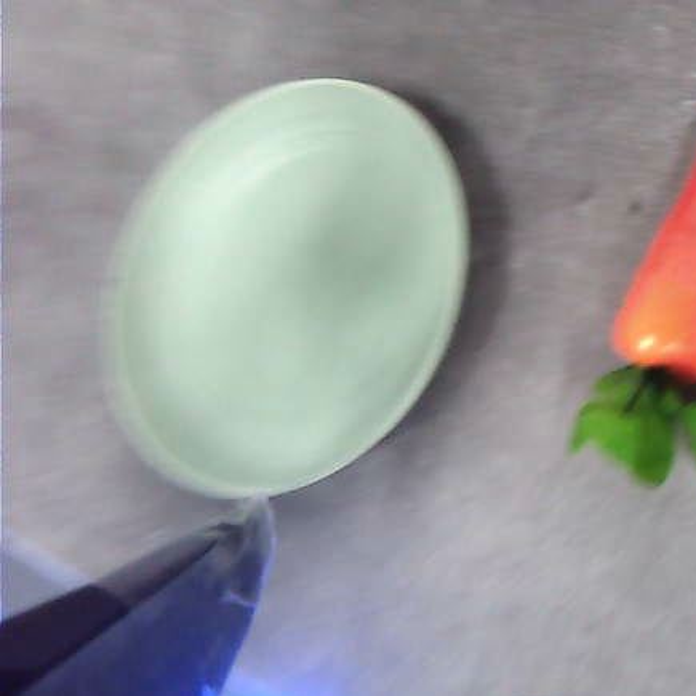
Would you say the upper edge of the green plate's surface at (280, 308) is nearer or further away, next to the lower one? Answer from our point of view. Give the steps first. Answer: Normal (right, down, forward): x=-0.56, y=-0.22, z=-0.80
Result: further away
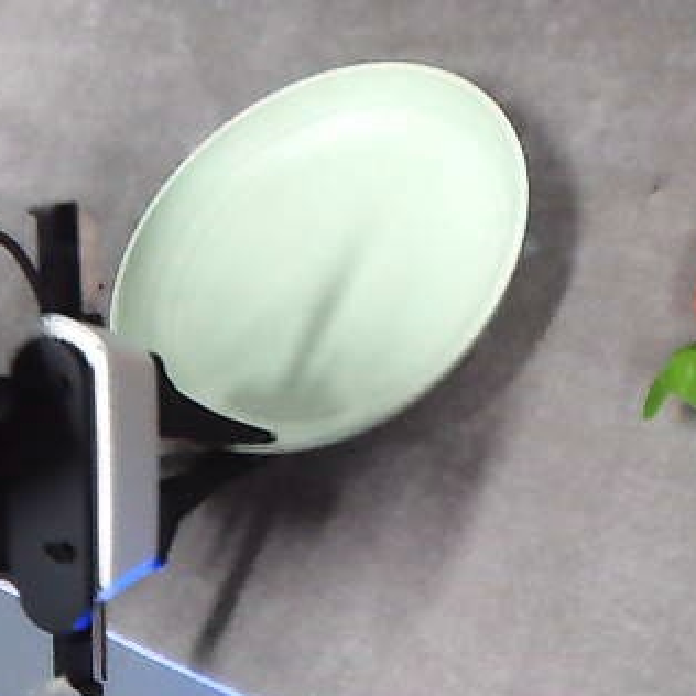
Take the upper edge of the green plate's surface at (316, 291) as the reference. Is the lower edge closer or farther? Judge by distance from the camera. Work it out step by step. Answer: Normal (right, down, forward): x=-0.42, y=-0.47, z=-0.78
Result: closer
